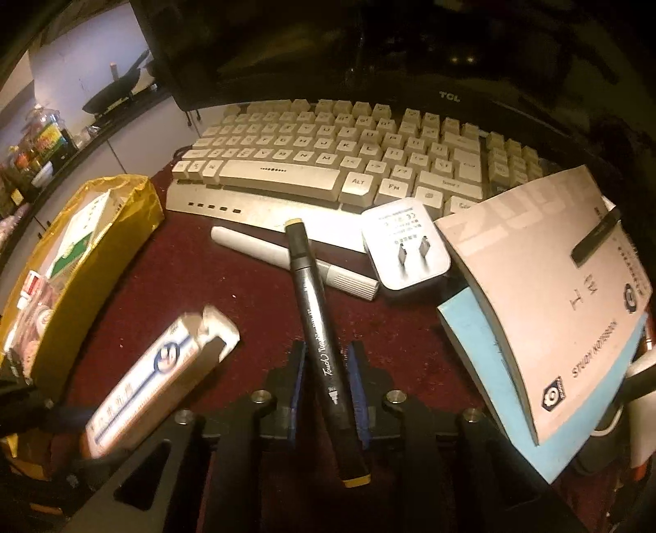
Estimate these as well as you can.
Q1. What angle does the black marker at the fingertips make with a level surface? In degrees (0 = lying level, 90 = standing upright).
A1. 6°.

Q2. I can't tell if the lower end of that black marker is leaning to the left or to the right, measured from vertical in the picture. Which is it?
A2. Right.

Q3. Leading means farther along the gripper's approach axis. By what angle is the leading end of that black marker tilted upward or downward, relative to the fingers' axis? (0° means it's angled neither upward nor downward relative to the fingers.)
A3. 48° up.

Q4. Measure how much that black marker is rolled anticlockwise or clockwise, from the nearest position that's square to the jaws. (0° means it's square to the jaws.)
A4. 17° anticlockwise.

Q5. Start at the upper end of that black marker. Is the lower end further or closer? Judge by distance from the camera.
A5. Closer.

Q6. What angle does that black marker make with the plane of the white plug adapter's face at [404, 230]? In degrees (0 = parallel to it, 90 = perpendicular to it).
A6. 7°.

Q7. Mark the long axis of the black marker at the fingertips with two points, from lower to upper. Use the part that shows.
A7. [357, 486] and [293, 219]

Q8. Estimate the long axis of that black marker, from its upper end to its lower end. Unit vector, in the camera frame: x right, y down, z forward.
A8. x=0.23, y=0.84, z=-0.49

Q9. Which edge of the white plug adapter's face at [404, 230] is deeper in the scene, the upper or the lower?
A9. Upper.

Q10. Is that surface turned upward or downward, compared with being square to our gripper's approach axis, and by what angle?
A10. 31° up.

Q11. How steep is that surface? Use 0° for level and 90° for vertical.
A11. 17°.

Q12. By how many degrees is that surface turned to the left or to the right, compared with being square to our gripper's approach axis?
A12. 15° left.

